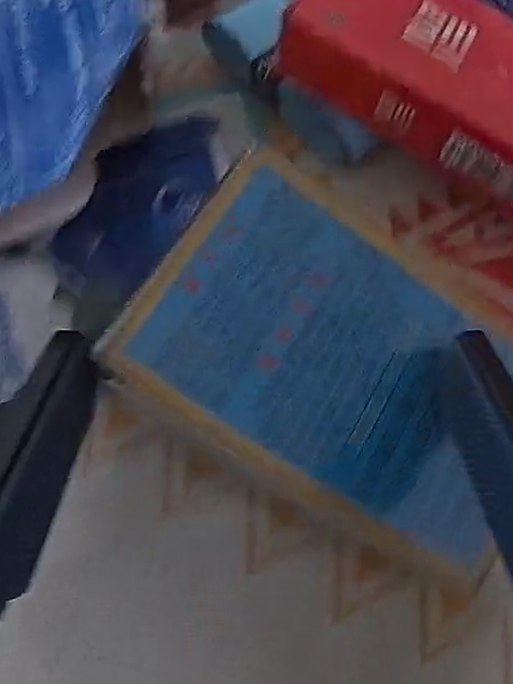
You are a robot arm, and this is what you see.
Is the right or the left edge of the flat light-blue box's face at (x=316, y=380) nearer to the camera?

the left edge

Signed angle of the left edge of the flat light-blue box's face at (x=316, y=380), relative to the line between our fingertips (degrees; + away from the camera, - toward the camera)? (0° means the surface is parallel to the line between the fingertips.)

-19

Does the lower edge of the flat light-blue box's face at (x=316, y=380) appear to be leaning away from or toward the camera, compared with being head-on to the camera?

toward the camera

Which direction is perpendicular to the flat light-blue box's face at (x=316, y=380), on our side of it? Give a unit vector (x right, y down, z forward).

(0.32, -0.21, -0.92)

